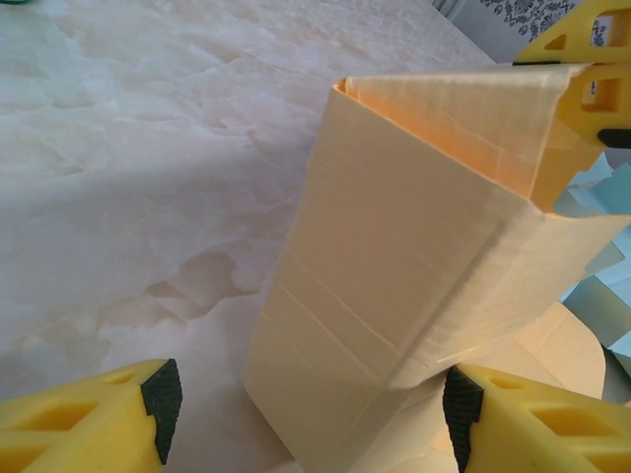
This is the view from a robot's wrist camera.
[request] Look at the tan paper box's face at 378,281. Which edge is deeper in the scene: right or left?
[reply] The left edge
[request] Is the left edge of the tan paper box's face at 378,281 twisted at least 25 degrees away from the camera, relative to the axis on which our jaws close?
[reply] Yes
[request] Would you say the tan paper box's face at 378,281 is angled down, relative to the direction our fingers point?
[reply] No
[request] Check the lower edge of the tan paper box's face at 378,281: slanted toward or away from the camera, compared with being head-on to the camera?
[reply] Away from the camera
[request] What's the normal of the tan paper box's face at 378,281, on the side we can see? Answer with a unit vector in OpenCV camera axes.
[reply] x=-0.68, y=0.21, z=-0.70
